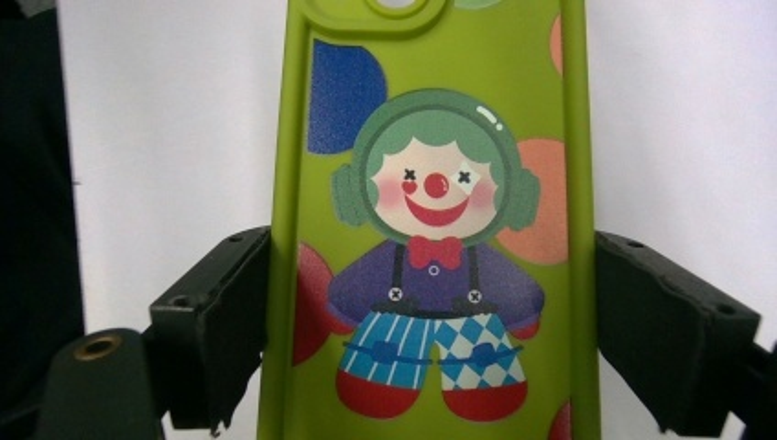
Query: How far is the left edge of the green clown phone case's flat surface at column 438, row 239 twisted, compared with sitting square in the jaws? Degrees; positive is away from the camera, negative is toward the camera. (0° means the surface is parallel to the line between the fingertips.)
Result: 0
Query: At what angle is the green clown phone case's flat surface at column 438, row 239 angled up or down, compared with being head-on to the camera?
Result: up by 6 degrees
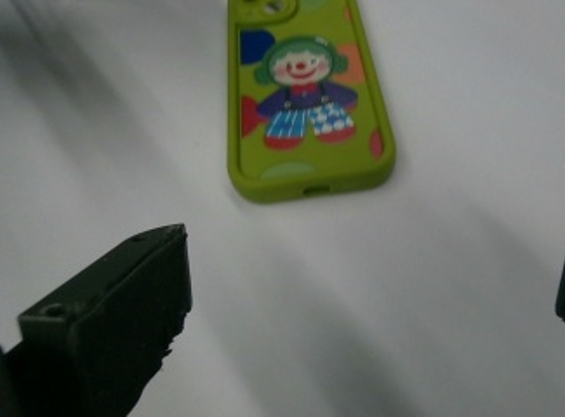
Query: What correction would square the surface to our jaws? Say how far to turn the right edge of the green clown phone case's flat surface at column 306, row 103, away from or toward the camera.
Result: turn it away from the camera by 4 degrees
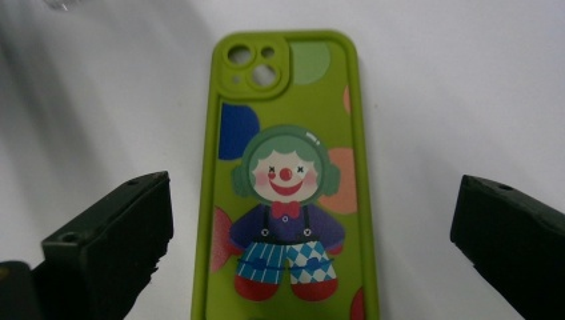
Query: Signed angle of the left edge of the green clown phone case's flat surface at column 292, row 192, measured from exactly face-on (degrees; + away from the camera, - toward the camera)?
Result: 1
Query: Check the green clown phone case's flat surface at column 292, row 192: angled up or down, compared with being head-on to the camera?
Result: up
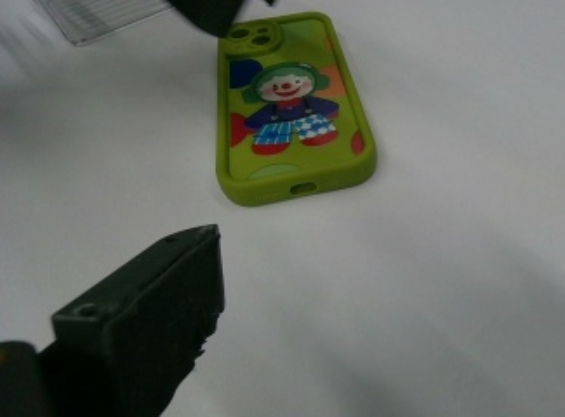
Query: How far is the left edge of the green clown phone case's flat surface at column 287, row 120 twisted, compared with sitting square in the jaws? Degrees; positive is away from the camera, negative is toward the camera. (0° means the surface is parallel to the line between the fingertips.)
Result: 3
